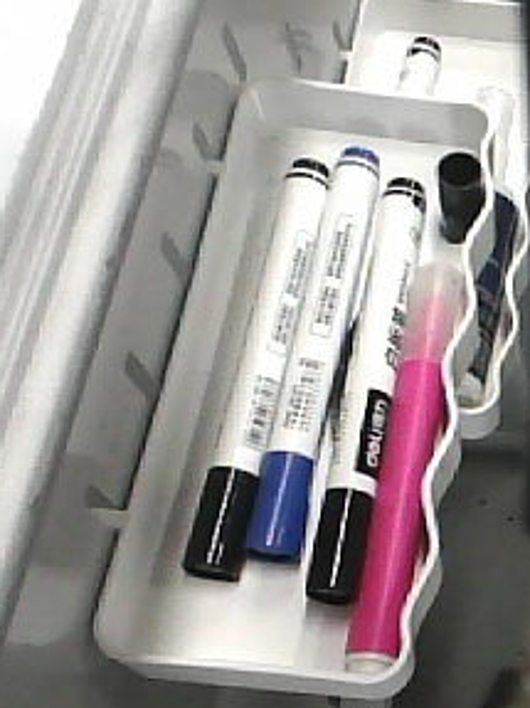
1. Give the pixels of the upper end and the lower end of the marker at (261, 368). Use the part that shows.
(315, 160) and (205, 577)
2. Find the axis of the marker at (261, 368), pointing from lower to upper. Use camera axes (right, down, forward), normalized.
[0.23, -0.87, 0.43]
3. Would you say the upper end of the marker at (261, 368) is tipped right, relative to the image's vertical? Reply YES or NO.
YES
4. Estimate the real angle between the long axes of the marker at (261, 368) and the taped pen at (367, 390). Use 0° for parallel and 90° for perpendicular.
4 degrees
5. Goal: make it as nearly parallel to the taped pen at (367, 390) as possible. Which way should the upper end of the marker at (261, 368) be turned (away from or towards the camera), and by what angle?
turn it away from the camera by 4 degrees
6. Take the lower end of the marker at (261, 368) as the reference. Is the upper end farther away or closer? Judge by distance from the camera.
farther away
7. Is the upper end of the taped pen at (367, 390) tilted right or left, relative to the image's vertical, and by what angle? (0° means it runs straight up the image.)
right by 10 degrees
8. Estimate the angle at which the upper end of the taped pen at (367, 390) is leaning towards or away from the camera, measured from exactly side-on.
away by 29 degrees
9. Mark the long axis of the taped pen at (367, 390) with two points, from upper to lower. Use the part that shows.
(404, 178) and (329, 603)
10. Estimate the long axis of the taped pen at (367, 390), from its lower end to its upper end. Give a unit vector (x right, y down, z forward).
[0.19, -0.85, 0.48]
